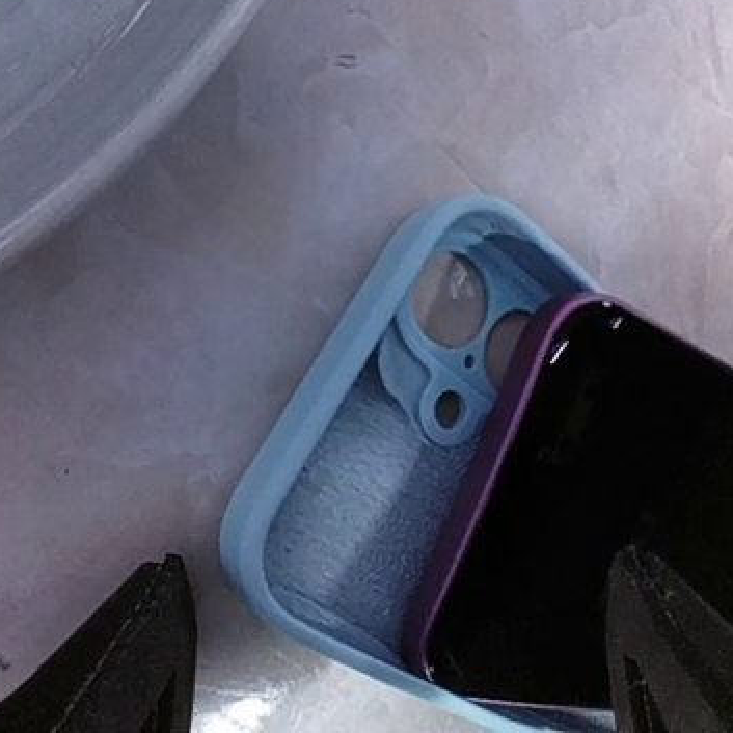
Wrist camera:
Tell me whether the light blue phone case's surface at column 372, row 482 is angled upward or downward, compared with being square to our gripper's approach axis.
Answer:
Up
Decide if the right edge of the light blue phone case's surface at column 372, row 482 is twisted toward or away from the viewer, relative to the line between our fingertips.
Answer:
Away
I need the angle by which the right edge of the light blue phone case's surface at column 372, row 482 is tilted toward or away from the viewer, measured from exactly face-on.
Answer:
Away by 27°
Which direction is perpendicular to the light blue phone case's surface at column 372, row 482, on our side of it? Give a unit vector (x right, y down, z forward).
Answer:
[0.44, 0.05, -0.90]
